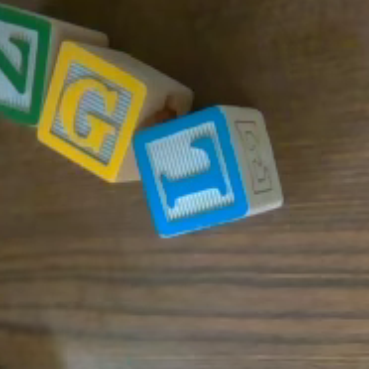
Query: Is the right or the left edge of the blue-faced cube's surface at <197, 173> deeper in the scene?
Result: The left edge.
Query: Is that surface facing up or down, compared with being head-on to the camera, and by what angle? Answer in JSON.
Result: {"direction": "down", "degrees": 4}
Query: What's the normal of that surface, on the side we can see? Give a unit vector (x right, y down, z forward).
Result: [-0.43, 0.07, -0.90]
